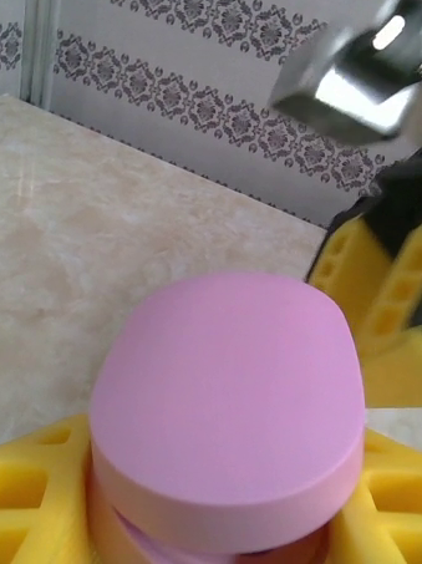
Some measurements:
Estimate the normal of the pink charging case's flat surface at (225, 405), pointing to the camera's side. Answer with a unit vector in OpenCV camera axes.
(-0.01, -0.82, -0.58)
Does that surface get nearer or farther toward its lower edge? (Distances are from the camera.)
Nearer.
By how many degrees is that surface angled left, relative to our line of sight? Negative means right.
-1
